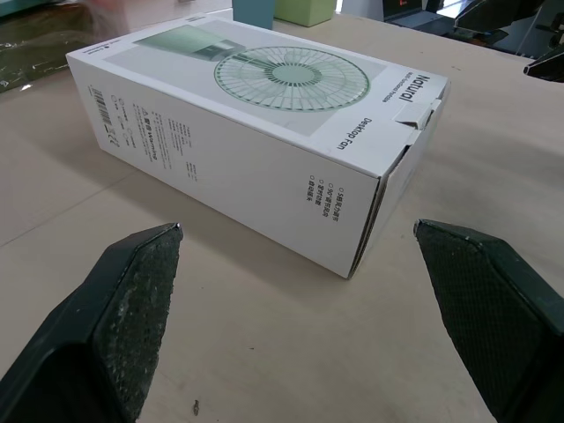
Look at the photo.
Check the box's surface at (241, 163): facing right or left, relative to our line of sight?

left

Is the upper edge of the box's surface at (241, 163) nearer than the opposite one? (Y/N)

Y

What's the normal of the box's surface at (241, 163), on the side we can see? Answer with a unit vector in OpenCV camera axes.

x=-0.53, y=0.54, z=-0.66

